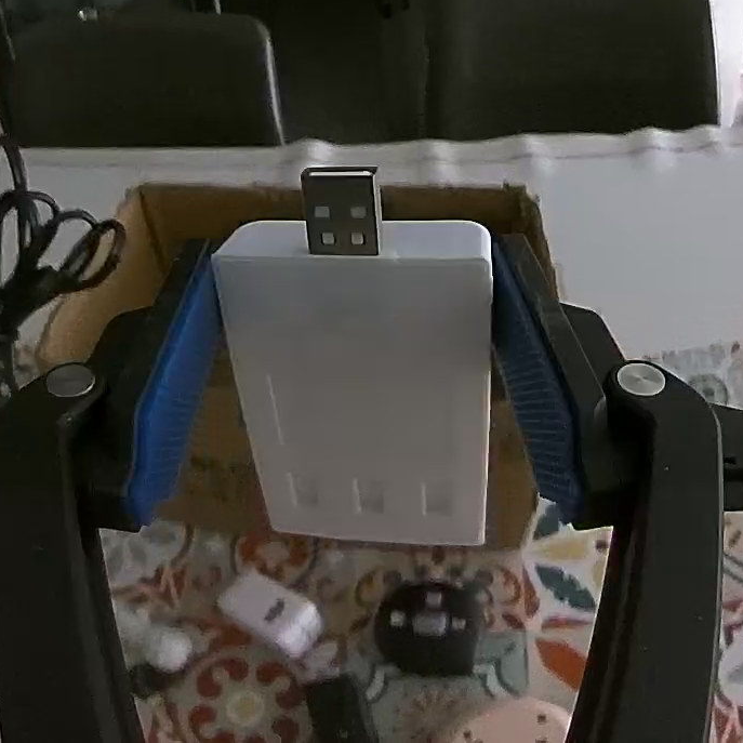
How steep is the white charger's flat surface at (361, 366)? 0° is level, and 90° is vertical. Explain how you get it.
Normal (right, down, forward): x=-0.16, y=0.48, z=-0.86
Up: x=-0.07, y=-0.62, z=-0.78
Result: 67°
